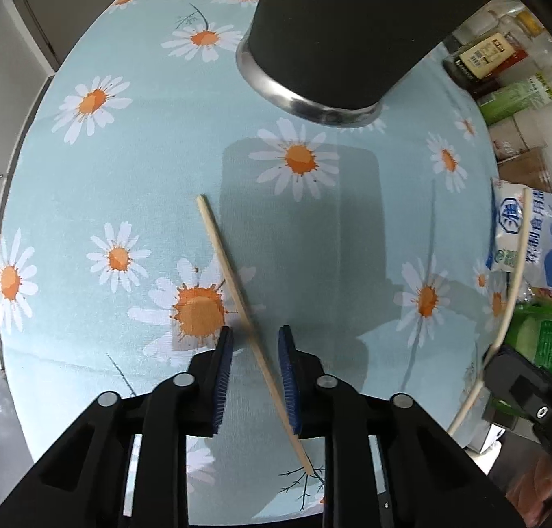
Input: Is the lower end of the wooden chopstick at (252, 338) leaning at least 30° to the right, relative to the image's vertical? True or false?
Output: false
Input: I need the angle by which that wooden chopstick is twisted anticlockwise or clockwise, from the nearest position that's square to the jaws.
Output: 21° anticlockwise
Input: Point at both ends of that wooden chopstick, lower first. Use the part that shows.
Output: (310, 477) and (201, 194)
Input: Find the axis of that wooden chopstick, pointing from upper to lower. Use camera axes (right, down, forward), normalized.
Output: [0.33, 0.94, 0.04]
